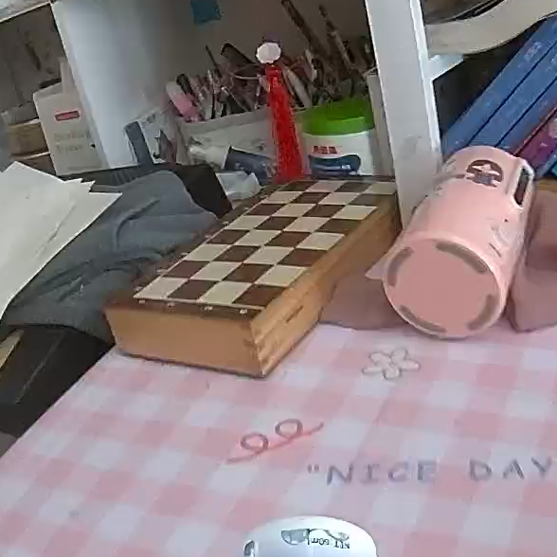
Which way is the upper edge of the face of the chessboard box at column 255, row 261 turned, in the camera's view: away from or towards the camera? away
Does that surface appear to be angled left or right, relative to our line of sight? left
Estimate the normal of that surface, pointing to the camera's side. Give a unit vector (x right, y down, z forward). x=-0.19, y=-0.88, z=-0.43
